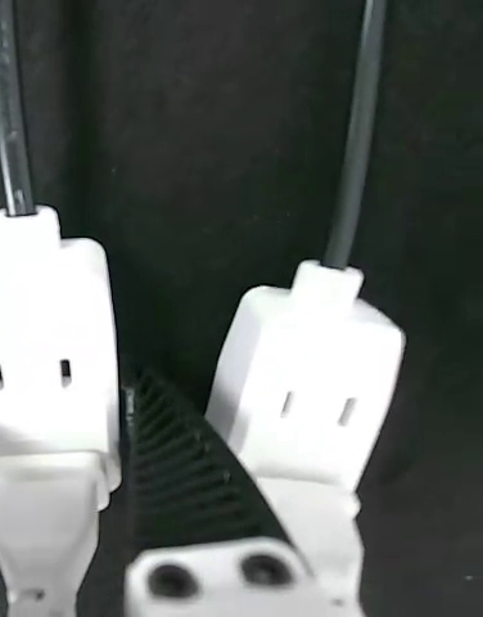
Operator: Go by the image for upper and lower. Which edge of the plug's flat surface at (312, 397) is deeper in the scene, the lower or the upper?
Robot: lower
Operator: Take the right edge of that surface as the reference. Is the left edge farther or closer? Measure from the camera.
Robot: closer
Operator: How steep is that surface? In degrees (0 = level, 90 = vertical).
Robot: 11 deg
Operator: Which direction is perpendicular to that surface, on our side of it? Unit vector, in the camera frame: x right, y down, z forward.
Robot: [0.25, 0.19, -0.95]
